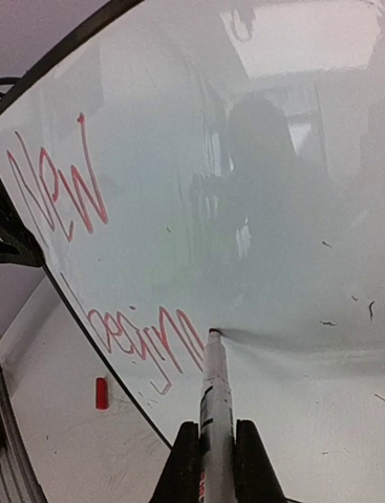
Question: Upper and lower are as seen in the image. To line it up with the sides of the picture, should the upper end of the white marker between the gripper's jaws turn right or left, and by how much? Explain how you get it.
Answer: Ends: upper column 215, row 329; lower column 217, row 502
Result: 0 degrees

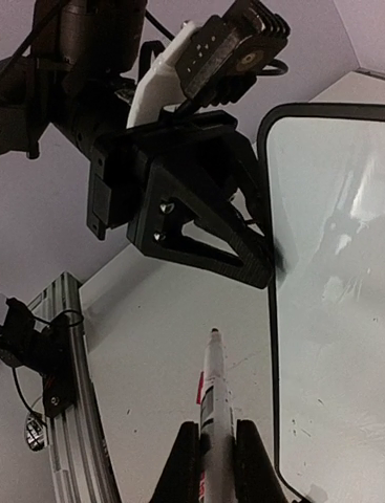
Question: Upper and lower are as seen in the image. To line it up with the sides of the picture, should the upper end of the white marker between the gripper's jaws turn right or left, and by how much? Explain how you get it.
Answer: Ends: upper column 215, row 329; lower column 218, row 502
Result: Turn it right by 1 degree

